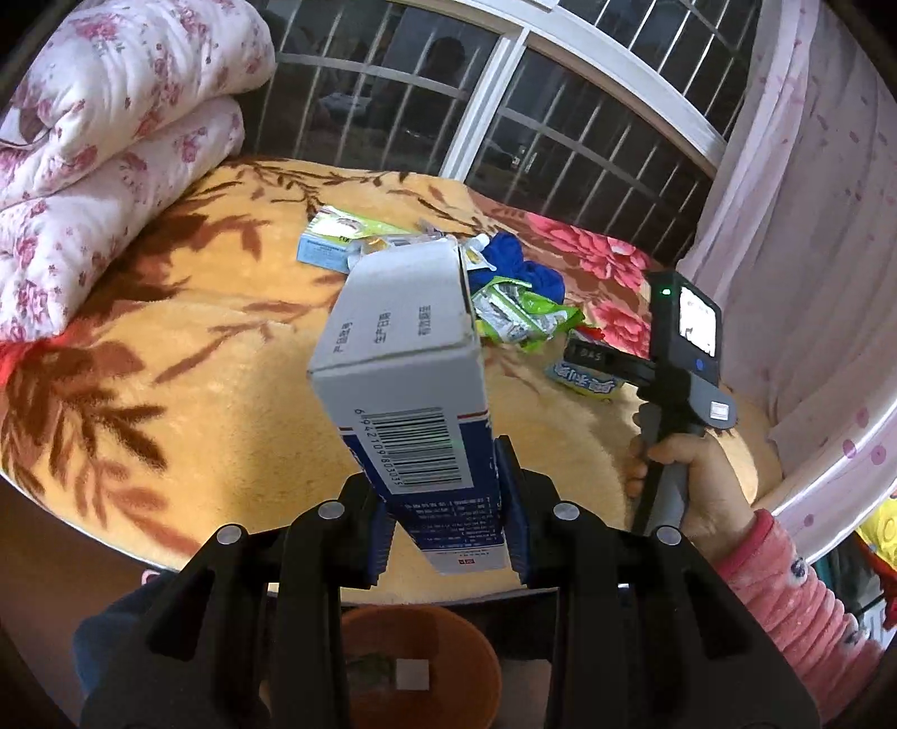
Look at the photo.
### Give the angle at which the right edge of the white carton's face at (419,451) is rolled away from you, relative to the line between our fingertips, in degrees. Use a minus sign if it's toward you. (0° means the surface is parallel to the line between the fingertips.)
2

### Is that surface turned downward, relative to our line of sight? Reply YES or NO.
YES

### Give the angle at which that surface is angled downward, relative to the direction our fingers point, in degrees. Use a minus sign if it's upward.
24

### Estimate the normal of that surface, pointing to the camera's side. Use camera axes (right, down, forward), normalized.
[0.03, 0.63, -0.78]

